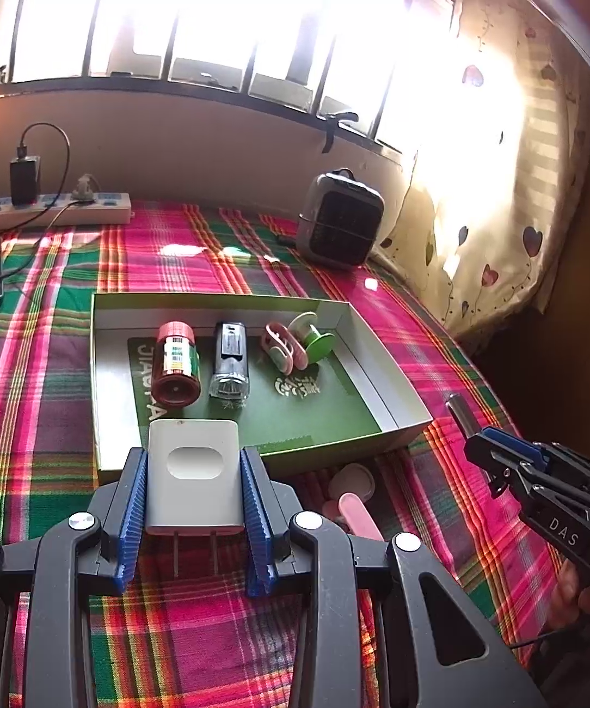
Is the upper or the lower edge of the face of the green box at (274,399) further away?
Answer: the upper edge
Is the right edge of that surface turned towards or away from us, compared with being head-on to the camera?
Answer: away from us
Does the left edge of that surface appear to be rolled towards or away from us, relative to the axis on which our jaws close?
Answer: towards us
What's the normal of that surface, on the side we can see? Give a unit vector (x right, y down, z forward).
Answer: [0.38, -0.71, -0.59]
